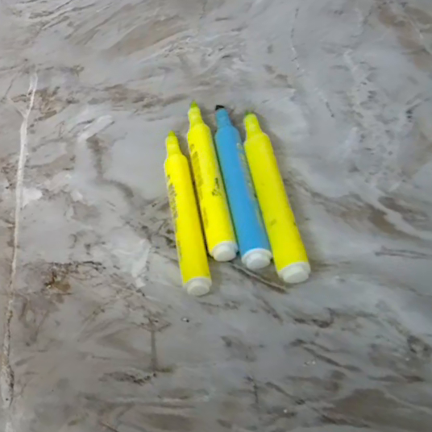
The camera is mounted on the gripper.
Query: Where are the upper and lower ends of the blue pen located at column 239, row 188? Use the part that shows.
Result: column 219, row 108 and column 260, row 269
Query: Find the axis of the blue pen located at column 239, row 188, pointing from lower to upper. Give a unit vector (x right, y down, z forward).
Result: [-0.18, -0.80, 0.57]
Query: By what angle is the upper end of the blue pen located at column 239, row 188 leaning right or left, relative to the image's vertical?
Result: Left by 14 deg.
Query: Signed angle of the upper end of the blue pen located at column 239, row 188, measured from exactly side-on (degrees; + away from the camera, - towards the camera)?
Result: 37
